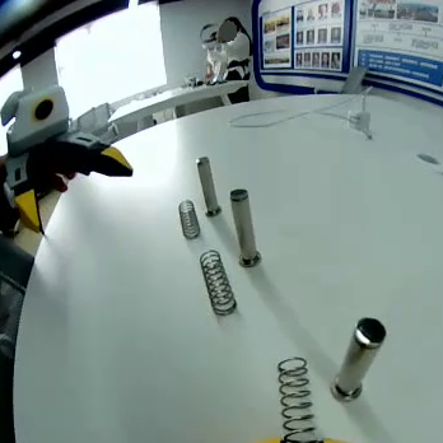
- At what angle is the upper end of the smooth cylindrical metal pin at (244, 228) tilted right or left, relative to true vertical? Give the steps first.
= Ends: upper (238, 189); lower (251, 266)
Axis, lower to upper (right, down, forward): (-0.21, -0.81, -0.55)
Up: (-0.20, -0.82, -0.53)
Result: 0°.
